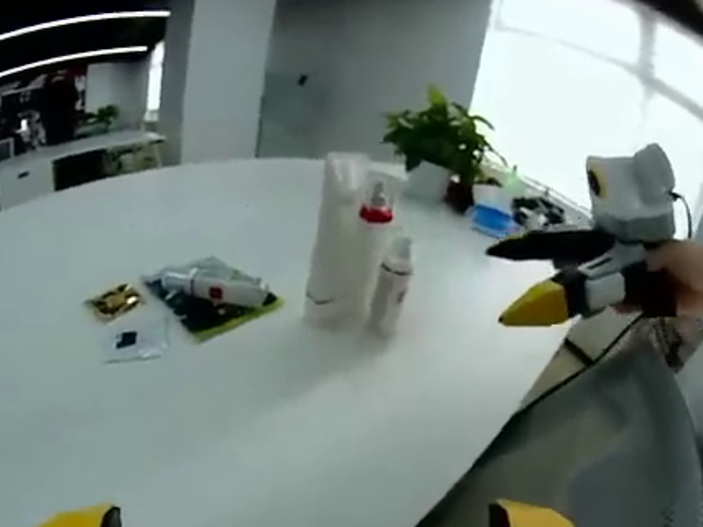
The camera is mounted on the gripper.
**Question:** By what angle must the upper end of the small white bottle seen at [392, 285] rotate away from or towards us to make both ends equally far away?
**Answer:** turn it away from us by 24 degrees

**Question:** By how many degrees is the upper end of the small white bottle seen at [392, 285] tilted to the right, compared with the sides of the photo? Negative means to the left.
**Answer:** 15

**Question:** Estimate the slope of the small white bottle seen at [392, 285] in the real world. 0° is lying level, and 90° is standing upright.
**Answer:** 87 degrees

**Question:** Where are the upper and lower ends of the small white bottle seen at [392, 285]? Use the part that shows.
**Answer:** [404, 236] and [378, 334]

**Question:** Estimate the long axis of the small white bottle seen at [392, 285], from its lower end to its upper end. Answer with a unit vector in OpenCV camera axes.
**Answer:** (0.19, -0.91, -0.36)

